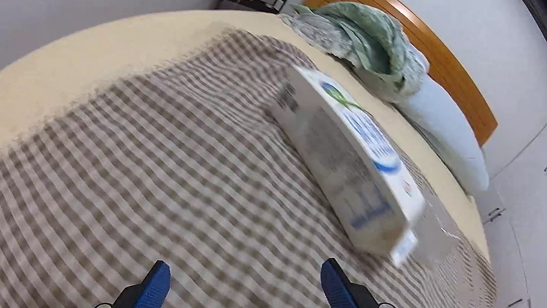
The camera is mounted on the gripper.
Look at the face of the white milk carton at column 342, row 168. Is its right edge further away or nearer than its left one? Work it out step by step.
Normal (right, down, forward): [-0.76, 0.05, -0.64]
Result: Nearer
